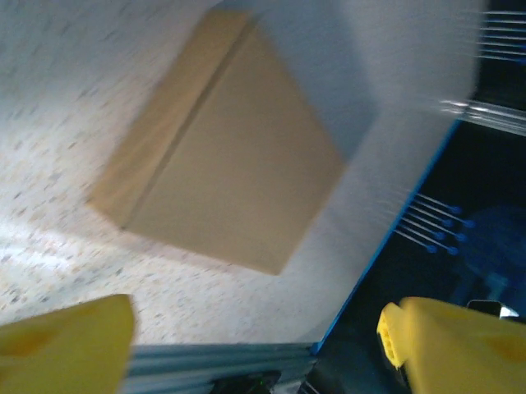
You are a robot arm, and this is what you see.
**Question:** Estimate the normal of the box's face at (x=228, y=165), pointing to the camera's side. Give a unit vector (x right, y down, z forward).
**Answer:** [0.70, 0.41, -0.58]

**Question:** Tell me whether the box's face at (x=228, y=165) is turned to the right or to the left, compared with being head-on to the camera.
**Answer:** To the right

